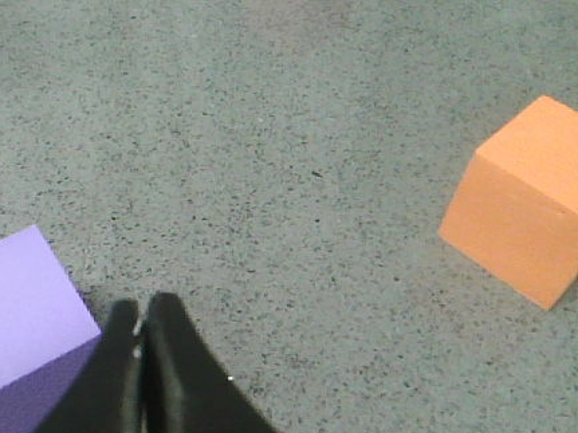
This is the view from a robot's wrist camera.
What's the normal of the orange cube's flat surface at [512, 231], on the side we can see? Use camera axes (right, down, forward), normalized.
[-0.66, 0.51, -0.55]
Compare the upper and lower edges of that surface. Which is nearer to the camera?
Upper.
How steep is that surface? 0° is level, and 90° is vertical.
89 degrees.
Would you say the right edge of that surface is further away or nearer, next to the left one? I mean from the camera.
Nearer.
